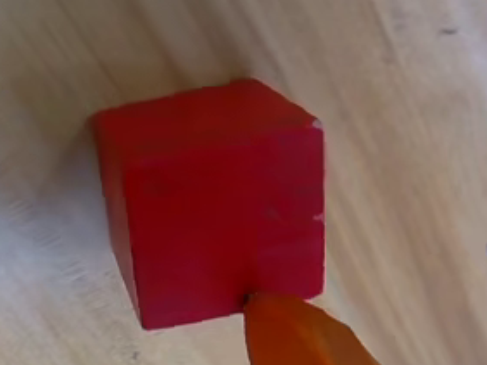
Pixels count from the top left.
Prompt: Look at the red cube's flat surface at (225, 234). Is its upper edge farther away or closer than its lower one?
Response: closer

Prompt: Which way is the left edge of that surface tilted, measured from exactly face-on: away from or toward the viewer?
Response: toward

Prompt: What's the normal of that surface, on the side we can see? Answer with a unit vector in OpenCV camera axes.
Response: [0.30, 0.34, -0.89]

